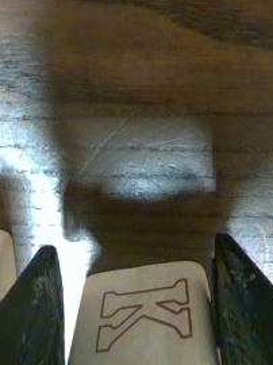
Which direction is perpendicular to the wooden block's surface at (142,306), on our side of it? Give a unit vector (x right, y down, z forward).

[-0.14, -0.84, -0.52]

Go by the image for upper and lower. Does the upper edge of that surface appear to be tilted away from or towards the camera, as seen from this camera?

Away

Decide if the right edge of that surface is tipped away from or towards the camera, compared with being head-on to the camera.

Towards

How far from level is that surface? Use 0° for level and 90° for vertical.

87 deg

